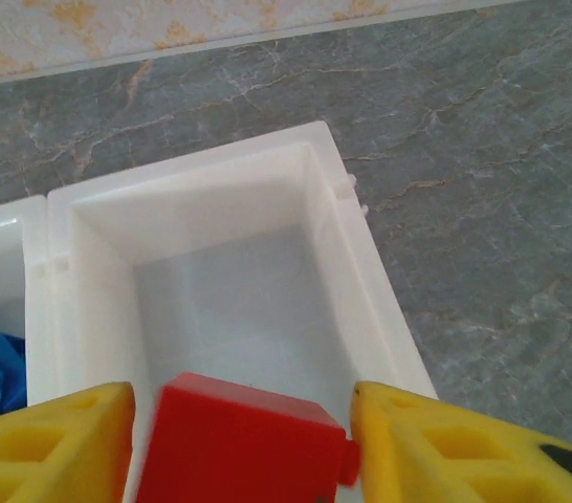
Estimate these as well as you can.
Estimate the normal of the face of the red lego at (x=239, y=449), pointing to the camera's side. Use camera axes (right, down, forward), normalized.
[0.09, -0.13, -0.99]
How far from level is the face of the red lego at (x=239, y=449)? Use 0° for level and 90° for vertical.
15°
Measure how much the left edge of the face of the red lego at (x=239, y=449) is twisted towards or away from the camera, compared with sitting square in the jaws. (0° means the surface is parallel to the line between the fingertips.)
Away from the camera by 1°
